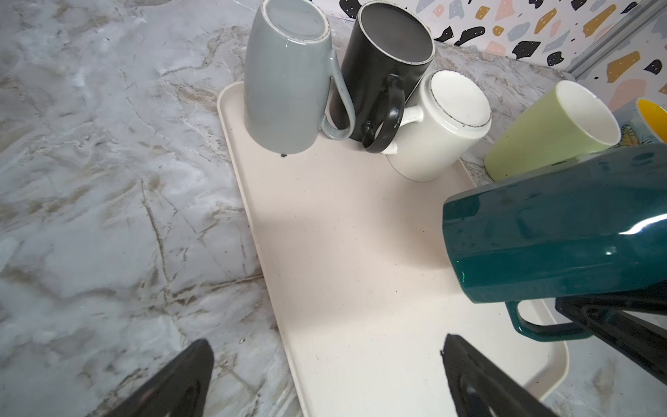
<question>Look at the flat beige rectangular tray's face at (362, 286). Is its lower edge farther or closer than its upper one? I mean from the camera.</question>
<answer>Closer</answer>
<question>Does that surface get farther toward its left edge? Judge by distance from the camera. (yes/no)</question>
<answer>No</answer>
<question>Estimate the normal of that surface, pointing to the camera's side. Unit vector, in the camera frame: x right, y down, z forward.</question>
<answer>[0.27, -0.41, -0.87]</answer>
